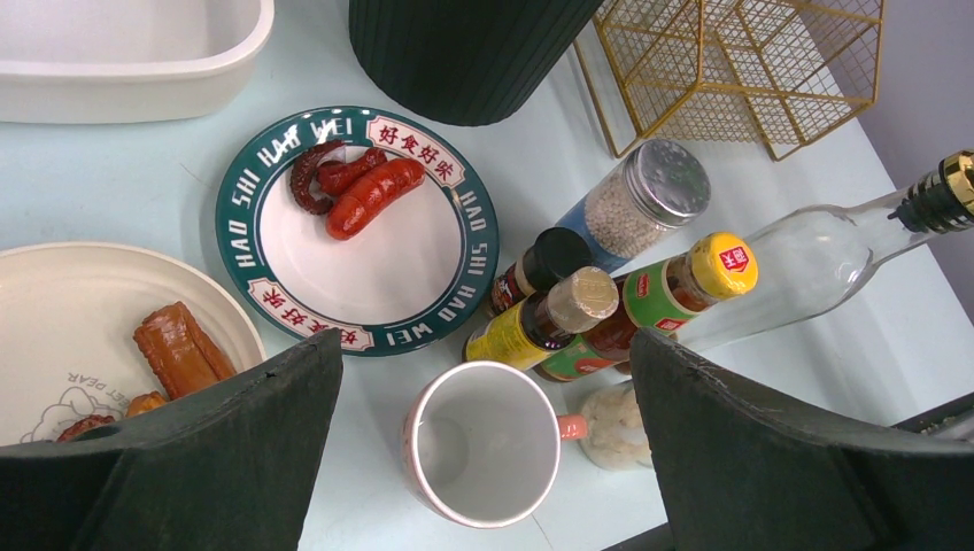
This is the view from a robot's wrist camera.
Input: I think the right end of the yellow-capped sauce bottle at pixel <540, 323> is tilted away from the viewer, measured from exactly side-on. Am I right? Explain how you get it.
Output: Ends: right <615, 285>; left <465, 361>
Axis, left to right (right, down, forward): (0.45, -0.35, -0.82)
Result: No.
